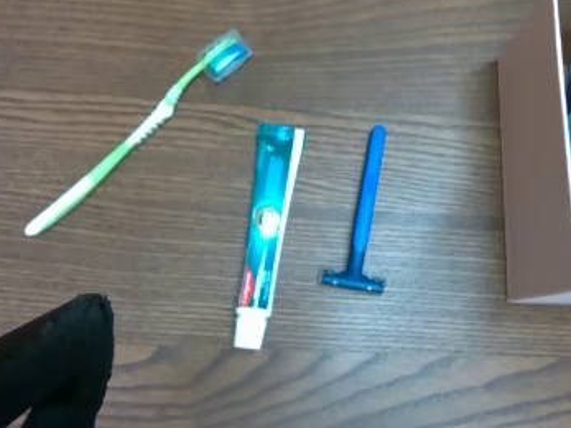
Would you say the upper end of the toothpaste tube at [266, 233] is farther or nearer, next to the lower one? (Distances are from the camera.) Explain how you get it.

Ends: upper [284, 126]; lower [247, 349]
Axis, lower to upper (right, down, forward): x=0.14, y=-0.97, z=0.18
Result: Farther.

